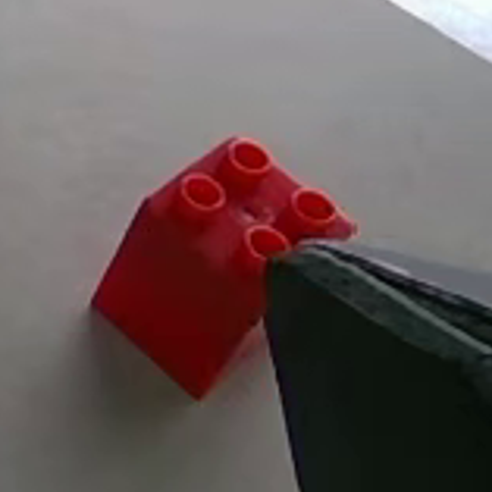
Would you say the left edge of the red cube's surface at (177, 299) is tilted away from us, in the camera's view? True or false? True
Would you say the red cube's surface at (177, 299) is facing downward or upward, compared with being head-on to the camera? Down
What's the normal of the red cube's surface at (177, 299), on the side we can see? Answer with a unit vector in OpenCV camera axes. (-0.51, 0.44, -0.74)
